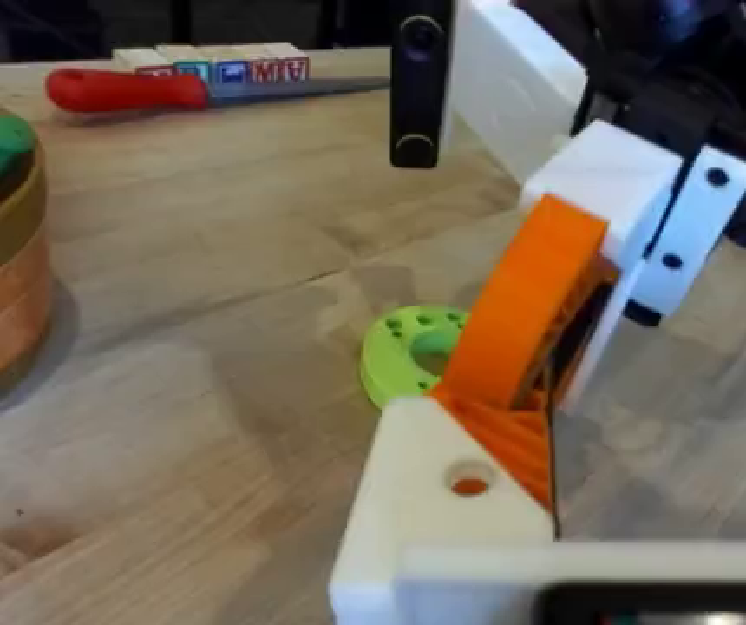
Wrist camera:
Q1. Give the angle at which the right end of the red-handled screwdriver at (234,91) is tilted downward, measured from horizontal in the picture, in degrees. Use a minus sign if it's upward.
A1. -2

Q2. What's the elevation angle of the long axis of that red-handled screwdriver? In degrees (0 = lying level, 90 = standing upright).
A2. 4°

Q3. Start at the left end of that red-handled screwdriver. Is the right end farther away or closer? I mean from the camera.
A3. farther away

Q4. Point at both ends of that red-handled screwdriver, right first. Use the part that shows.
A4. (388,86) and (47,96)

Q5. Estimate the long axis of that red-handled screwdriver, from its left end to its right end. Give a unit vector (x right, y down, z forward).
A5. (0.74, -0.30, 0.60)

